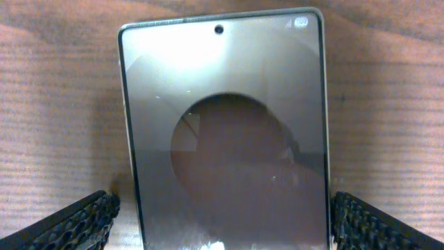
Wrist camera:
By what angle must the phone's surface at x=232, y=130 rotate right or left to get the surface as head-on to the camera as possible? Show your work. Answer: Normal (right, down, forward): [0.00, 0.11, -0.99]
Result: Turn it 2 deg left
